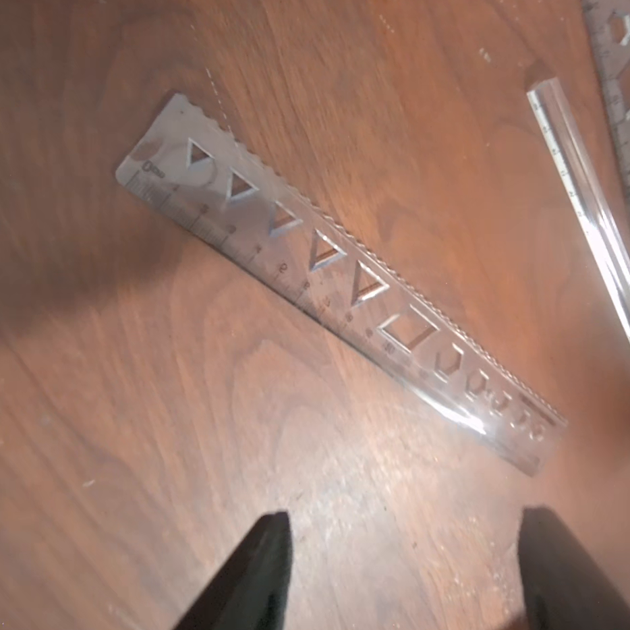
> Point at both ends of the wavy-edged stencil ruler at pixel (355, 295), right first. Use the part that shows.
(550, 451) and (146, 129)
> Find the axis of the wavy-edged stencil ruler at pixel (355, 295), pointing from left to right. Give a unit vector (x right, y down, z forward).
x=0.78, y=0.55, z=0.30
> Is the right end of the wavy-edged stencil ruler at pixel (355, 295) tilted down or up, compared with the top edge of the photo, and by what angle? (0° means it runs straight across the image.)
39° down
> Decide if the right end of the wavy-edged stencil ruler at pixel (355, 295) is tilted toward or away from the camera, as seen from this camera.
away
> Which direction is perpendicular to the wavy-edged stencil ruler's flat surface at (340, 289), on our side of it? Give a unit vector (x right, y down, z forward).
x=0.22, y=0.21, z=-0.95
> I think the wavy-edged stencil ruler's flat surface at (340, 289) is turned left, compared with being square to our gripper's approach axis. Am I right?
no
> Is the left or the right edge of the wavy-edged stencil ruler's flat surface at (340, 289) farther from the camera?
right
